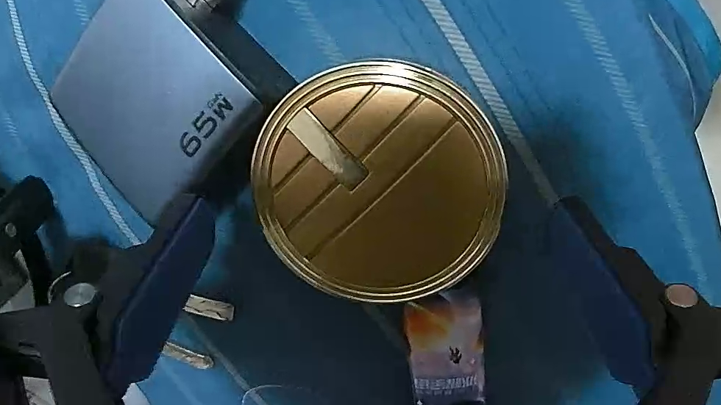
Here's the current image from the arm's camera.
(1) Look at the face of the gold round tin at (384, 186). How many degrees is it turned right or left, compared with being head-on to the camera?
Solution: Left by 4°.
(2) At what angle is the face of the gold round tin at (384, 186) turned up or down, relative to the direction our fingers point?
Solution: Up by 11°.
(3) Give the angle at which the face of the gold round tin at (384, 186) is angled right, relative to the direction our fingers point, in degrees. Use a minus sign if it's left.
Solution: -5
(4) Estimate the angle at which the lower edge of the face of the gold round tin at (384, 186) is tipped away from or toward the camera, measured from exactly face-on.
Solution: Away from the camera by 17°.
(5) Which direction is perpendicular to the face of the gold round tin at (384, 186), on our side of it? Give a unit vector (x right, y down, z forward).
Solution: [-0.11, 0.33, -0.94]
